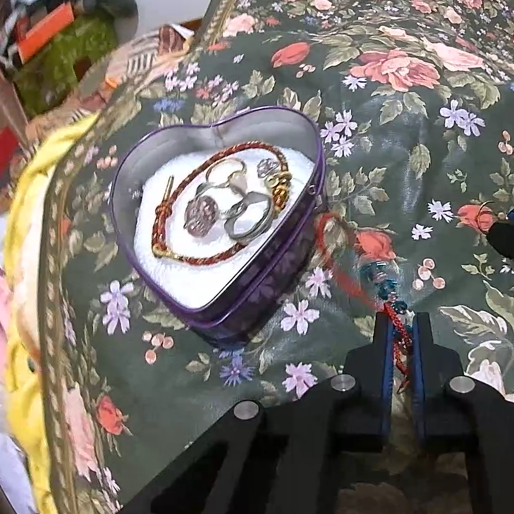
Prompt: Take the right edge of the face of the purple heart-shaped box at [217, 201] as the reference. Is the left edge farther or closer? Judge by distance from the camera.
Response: Farther

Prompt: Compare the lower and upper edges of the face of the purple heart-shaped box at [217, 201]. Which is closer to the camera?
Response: Lower

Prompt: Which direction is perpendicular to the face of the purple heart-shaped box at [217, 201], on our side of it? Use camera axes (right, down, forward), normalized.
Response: x=-0.23, y=-0.49, z=-0.84

